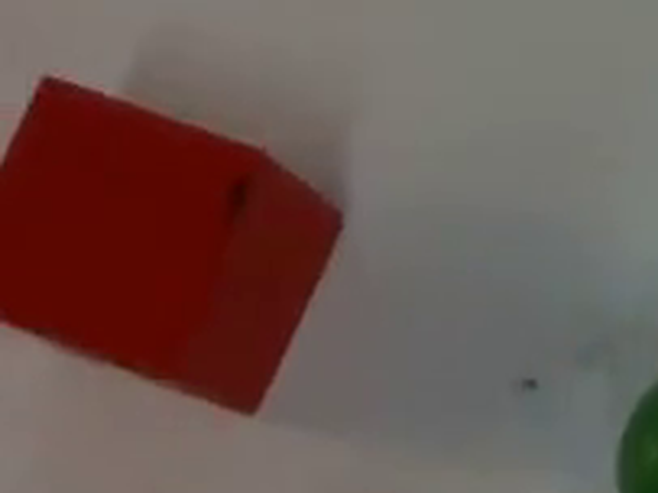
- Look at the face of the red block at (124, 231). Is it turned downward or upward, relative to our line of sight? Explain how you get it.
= Normal (right, down, forward): (-0.29, -0.27, -0.92)
Result: Up.
